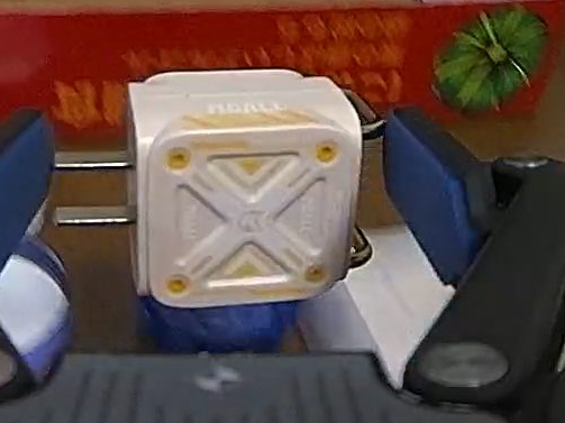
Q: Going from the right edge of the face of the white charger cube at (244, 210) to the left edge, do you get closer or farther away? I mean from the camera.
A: Closer.
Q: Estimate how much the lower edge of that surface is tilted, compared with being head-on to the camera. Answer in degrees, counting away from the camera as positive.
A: 28
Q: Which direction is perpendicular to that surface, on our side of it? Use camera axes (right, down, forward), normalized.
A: [0.21, 0.46, -0.86]
